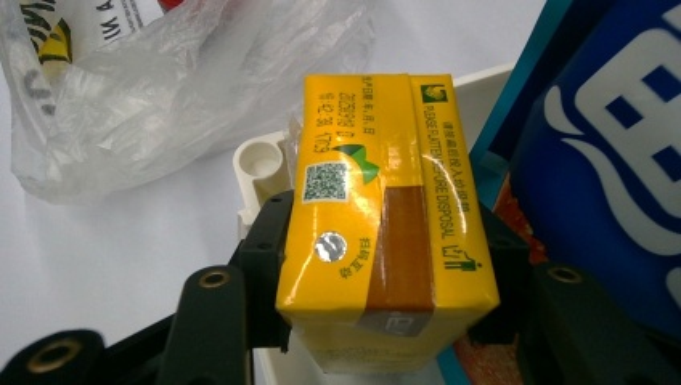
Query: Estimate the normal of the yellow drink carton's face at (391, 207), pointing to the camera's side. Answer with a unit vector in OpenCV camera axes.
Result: x=-0.01, y=-0.43, z=-0.90
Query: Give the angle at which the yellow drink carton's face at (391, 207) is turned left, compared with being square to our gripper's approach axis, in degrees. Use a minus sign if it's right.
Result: 1
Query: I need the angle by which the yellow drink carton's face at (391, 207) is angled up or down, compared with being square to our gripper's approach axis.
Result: up by 43 deg
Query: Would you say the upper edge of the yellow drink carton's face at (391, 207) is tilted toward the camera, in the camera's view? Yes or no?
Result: no
